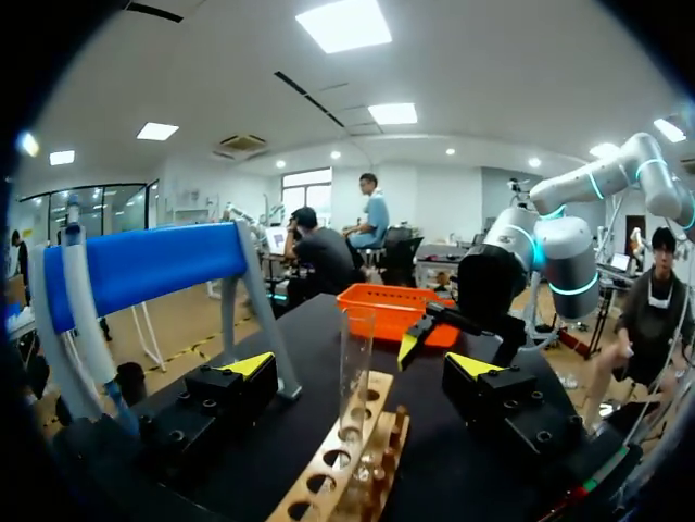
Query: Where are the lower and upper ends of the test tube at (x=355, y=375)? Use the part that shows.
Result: (x=351, y=442) and (x=359, y=307)
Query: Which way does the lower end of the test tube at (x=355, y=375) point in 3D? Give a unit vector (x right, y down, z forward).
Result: x=-0.04, y=0.99, z=0.15
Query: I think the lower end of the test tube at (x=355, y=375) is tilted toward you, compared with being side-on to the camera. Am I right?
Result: no
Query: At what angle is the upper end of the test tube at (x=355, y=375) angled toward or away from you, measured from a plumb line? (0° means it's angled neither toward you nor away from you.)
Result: 2° away
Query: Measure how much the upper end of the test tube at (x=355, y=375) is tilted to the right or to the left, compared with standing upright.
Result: 2° right
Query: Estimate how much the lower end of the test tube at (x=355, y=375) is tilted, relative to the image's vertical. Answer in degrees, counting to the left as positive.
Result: 3
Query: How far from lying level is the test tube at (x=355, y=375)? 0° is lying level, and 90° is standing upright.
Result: 87°
